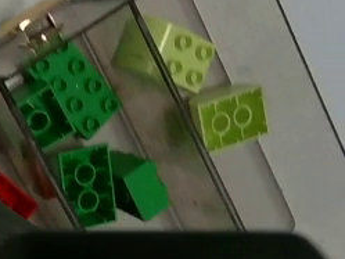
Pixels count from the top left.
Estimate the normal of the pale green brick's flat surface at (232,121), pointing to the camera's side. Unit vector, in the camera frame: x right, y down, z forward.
[0.56, 0.20, -0.80]
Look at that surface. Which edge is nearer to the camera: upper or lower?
the upper edge
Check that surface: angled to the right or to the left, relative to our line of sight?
to the right
